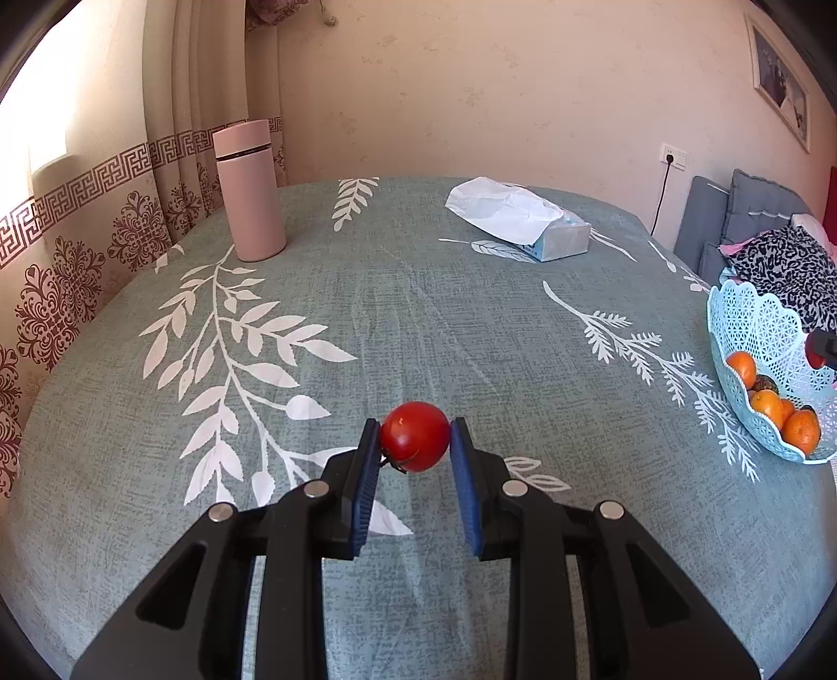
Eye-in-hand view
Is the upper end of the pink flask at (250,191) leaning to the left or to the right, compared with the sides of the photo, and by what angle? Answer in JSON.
{"direction": "left", "degrees": 10}
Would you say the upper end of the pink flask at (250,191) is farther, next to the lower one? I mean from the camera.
no
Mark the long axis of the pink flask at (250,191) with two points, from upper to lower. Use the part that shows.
(241,122) and (264,260)
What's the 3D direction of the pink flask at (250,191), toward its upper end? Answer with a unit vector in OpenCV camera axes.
(0.03, -0.75, -0.66)
